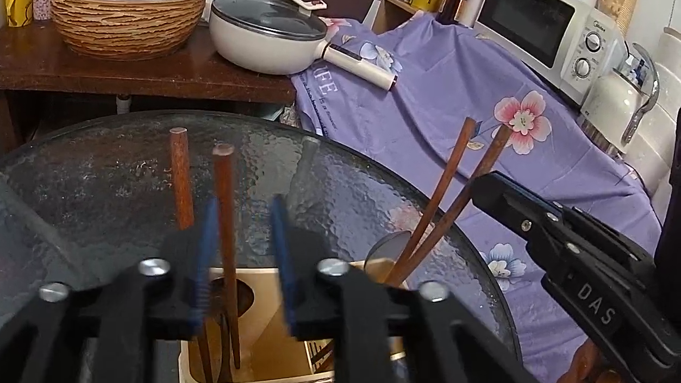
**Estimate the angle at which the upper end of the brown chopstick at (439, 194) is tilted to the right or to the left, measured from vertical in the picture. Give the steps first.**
Ends: upper (471, 118); lower (399, 266)
Result: 26 degrees to the right

